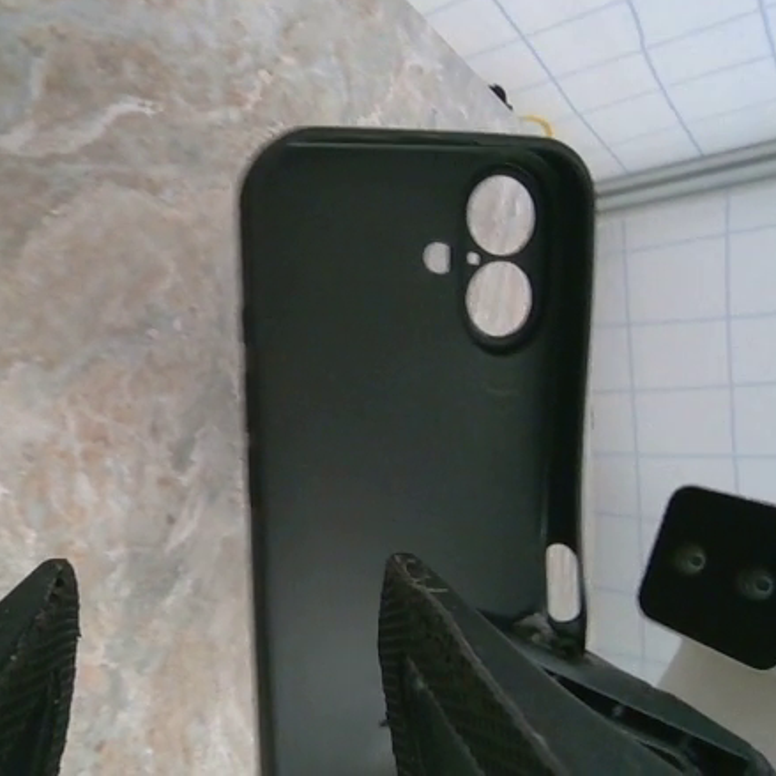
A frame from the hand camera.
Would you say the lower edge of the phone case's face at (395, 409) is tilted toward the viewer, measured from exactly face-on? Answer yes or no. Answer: No.
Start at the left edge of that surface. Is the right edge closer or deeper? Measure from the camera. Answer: Deeper.
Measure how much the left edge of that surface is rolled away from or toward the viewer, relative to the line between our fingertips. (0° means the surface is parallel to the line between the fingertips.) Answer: Toward the viewer by 21 deg.
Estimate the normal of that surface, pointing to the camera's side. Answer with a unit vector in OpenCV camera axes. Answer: x=0.56, y=0.12, z=-0.82
